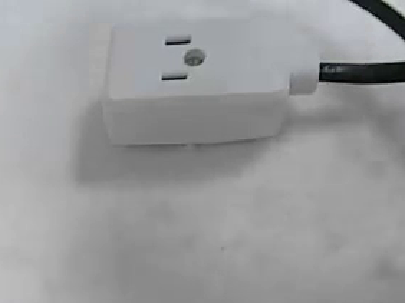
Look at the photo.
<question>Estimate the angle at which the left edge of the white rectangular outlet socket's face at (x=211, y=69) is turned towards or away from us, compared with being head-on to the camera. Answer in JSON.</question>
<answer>{"direction": "away", "degrees": 1}</answer>
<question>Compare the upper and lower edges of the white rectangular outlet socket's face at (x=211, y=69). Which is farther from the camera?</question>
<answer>upper</answer>
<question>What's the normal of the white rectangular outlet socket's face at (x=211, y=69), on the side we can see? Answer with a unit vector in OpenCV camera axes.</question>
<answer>x=-0.01, y=-0.56, z=-0.83</answer>
